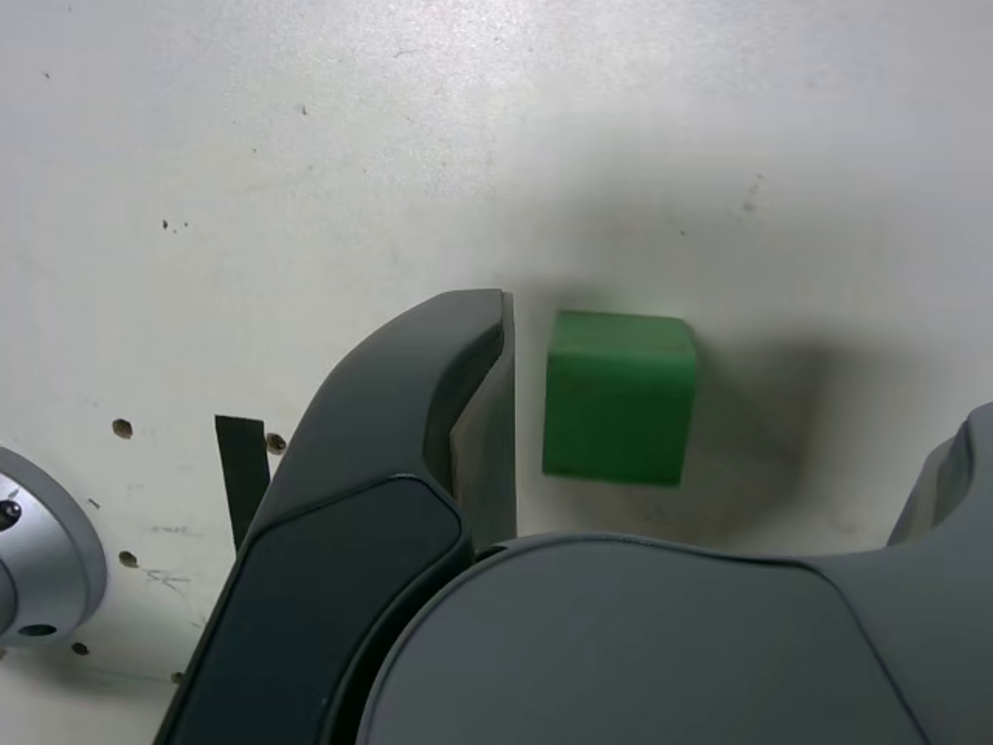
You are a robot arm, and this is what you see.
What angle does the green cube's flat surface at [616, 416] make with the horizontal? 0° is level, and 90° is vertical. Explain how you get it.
Normal (right, down, forward): (-0.17, 0.36, -0.92)
Up: (-0.15, 0.38, -0.91)
Result: 2 degrees
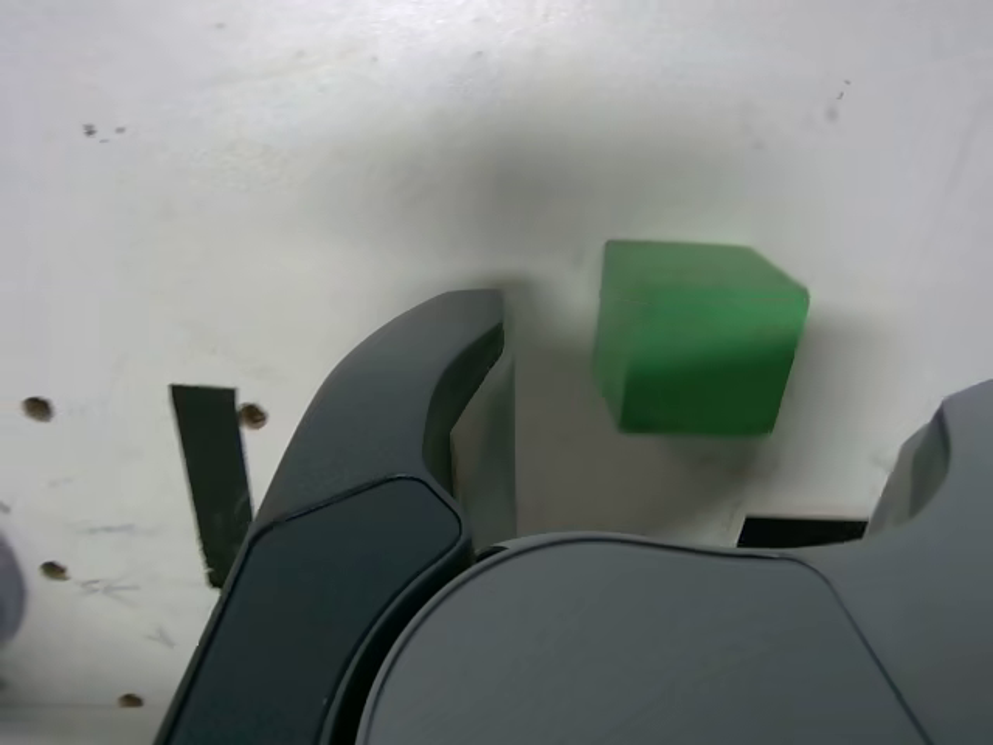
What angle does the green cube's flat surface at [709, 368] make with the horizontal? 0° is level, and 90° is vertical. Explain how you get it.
Normal (right, down, forward): (-0.05, 0.38, -0.92)
Up: (0.03, 0.45, -0.89)
Result: 7 degrees
